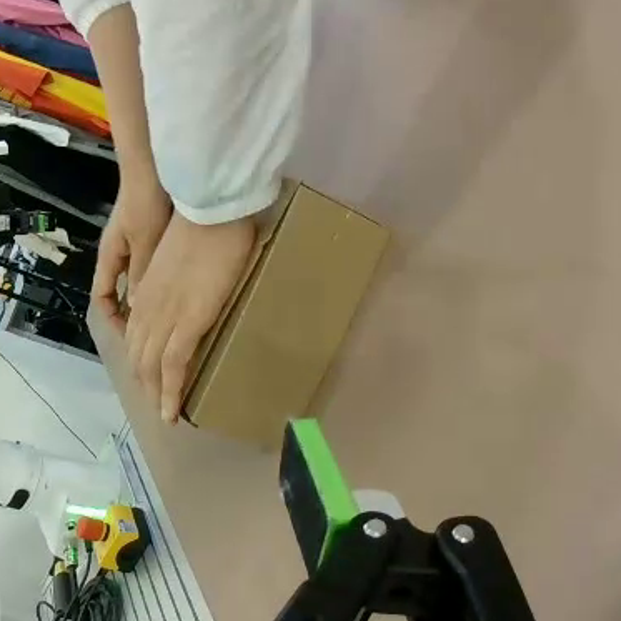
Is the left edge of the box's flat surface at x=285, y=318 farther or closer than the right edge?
Closer
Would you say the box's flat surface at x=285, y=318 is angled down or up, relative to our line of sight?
Down
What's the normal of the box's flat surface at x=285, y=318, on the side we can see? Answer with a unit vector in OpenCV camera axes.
x=0.47, y=0.32, z=-0.82
